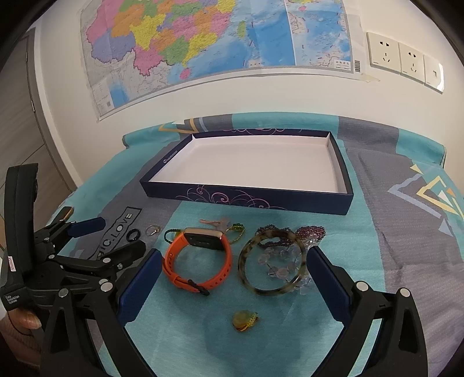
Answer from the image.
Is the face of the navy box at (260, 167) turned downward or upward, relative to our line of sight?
up
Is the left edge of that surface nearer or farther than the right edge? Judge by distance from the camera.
farther
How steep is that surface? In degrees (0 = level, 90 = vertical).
1°
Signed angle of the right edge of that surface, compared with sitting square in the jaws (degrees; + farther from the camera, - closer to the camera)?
-10
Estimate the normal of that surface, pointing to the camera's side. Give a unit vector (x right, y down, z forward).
[-0.18, -0.77, -0.62]
